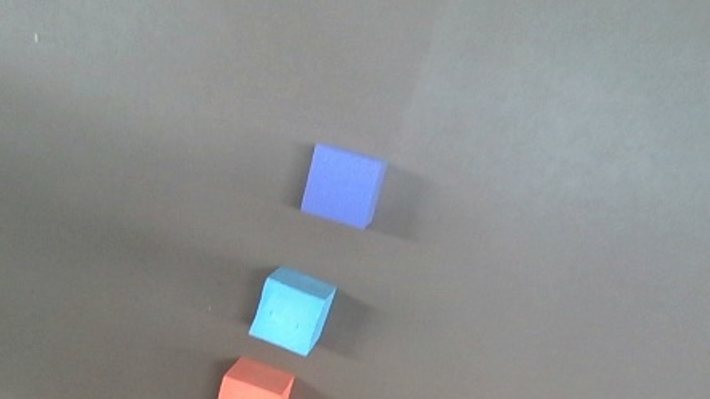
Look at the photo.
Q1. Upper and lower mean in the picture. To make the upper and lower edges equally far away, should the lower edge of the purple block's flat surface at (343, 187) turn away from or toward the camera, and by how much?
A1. turn it 3° toward the camera

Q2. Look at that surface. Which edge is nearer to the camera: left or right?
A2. right

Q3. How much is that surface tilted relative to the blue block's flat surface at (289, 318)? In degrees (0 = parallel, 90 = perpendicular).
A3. 2°

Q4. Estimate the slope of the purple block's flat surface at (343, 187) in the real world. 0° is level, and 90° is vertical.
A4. 2°

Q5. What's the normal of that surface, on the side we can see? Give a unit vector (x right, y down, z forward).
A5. [-0.13, 0.07, -0.99]

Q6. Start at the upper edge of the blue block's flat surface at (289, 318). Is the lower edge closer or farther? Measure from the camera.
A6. farther

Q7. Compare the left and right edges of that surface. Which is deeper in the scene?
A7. left

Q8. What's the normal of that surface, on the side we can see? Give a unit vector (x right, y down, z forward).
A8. [-0.17, 0.07, -0.98]

